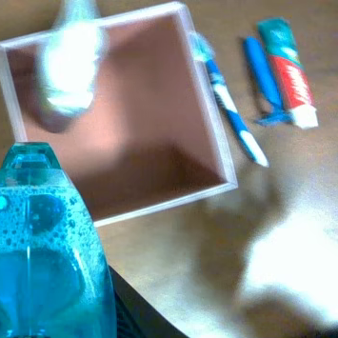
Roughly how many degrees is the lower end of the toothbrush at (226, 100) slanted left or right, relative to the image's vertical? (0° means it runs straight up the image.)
Right by 26°.

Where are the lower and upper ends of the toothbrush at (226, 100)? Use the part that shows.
(260, 169) and (193, 32)

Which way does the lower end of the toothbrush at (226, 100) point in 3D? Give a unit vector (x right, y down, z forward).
[0.40, 0.90, 0.14]

